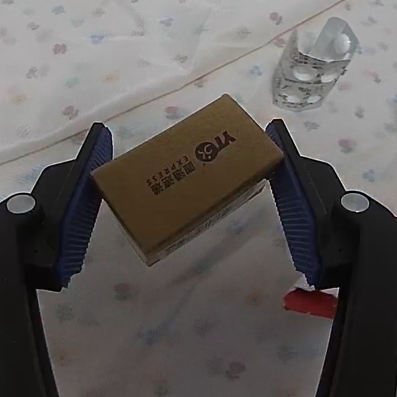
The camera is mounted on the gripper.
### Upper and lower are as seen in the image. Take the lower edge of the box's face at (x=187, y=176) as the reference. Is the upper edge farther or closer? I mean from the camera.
Farther

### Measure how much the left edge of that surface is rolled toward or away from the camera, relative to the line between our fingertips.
Toward the camera by 4 degrees

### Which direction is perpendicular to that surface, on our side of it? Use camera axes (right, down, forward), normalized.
[0.11, -0.22, -0.97]

